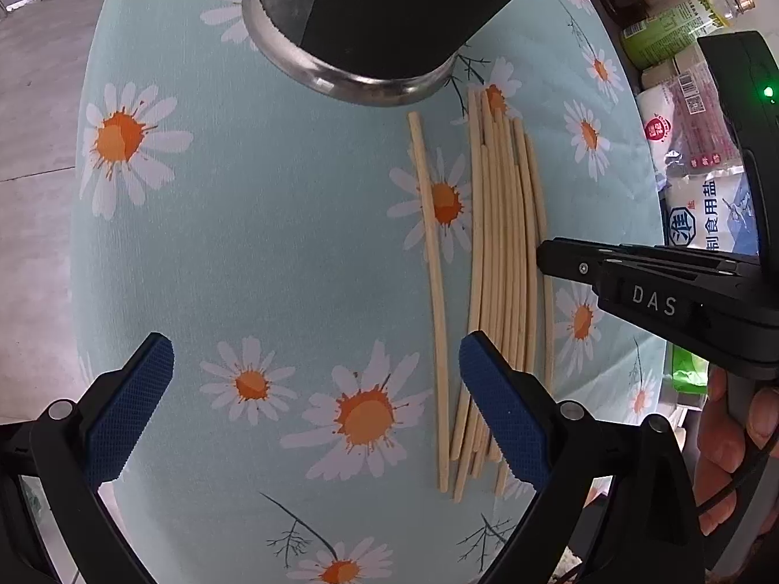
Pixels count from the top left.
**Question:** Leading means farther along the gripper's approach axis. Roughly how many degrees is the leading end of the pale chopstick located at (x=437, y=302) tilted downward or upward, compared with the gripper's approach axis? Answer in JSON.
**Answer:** {"direction": "up", "degrees": 70}

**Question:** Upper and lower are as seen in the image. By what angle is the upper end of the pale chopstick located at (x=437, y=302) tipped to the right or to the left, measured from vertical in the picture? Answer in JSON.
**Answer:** {"direction": "left", "degrees": 4}

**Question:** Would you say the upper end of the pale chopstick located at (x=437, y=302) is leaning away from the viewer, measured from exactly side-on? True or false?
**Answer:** False.

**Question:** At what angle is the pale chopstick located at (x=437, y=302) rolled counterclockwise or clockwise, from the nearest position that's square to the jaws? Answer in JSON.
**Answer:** {"direction": "CCW", "degrees": 6}

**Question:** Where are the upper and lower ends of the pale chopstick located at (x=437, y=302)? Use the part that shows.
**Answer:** (x=411, y=111) and (x=440, y=492)

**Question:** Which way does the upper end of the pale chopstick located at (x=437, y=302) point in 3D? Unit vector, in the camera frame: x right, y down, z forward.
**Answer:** x=-0.10, y=-0.99, z=-0.10

